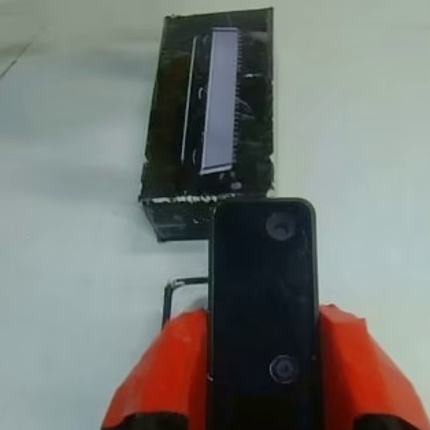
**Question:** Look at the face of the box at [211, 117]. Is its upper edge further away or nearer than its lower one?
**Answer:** further away

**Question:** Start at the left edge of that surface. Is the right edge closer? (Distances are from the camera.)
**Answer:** yes

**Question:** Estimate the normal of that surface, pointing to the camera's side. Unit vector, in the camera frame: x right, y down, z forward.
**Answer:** x=-0.18, y=-0.64, z=-0.74

